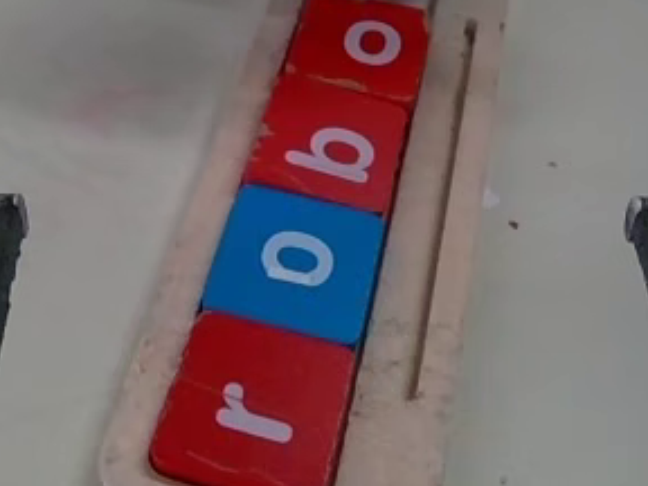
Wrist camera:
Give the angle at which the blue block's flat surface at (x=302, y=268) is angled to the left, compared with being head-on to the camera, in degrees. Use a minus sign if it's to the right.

-9

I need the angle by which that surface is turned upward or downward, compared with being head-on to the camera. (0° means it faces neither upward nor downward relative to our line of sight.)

up by 31 degrees

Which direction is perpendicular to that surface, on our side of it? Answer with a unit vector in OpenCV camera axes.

[0.15, -0.54, -0.83]

